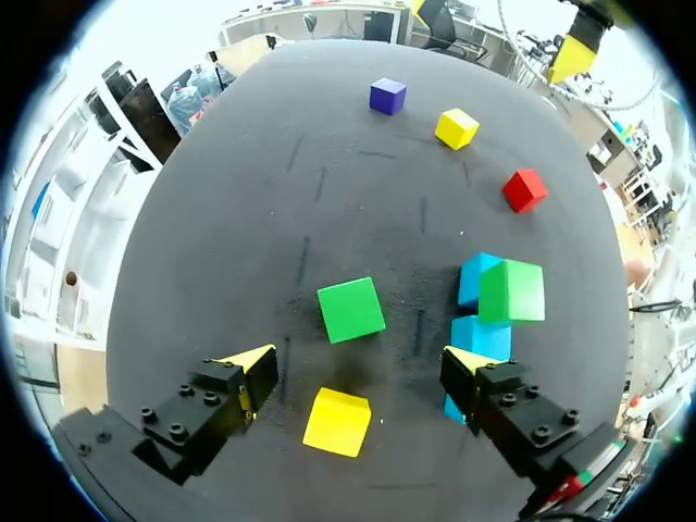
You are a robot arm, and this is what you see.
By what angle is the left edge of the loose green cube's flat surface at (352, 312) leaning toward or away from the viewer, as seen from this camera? 1 degree toward.
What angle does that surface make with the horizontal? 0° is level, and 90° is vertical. 1 degree.
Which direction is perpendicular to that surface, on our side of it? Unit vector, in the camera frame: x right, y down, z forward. x=0.00, y=-0.31, z=-0.95
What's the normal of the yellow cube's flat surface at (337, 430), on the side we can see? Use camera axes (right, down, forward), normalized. x=0.01, y=-0.32, z=-0.95
